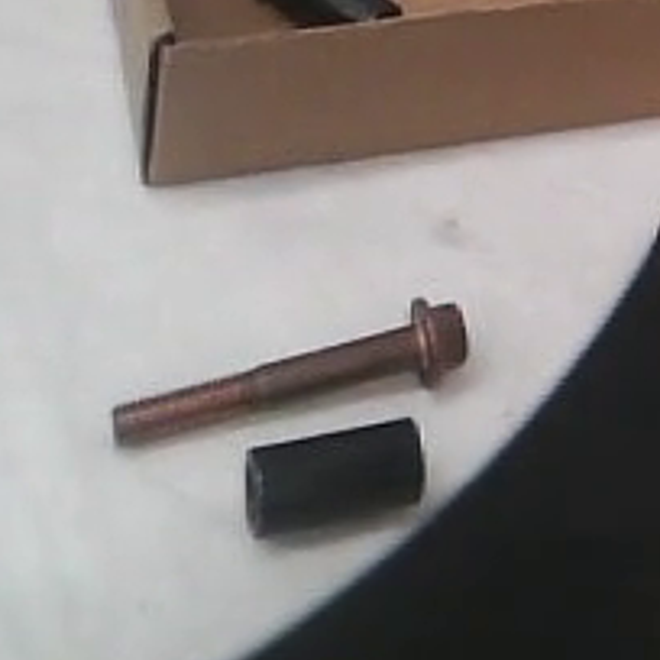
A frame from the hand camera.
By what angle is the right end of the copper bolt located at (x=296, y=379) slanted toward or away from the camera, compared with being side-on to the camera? Away from the camera by 8 degrees
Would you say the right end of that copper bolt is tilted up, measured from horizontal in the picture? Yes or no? Yes
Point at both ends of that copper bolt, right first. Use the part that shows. (x=465, y=335) and (x=113, y=426)
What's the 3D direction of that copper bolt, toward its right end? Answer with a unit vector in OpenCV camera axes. x=0.97, y=-0.19, z=0.15
